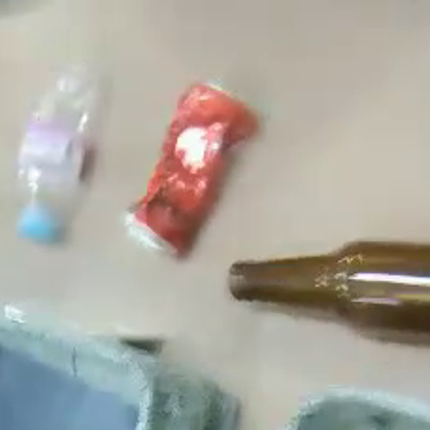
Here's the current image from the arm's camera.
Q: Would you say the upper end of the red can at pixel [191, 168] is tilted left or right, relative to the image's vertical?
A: Right
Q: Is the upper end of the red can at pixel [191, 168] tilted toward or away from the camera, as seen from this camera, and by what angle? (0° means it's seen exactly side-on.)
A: 10 degrees away
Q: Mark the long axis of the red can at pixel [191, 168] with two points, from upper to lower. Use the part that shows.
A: [224, 91] and [157, 246]
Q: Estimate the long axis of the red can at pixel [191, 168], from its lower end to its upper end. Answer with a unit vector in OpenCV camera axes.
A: x=0.40, y=-0.91, z=0.13
